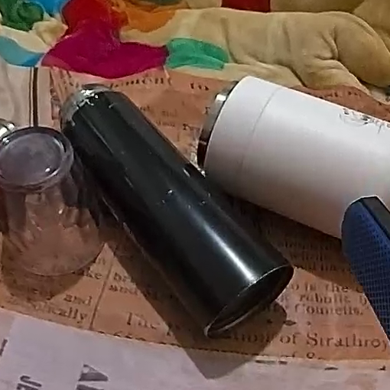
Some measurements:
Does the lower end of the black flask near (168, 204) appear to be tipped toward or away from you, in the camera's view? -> Toward
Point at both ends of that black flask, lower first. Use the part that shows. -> (263, 310) and (75, 95)
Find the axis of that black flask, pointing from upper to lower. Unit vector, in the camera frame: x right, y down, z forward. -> [0.59, 0.64, -0.49]
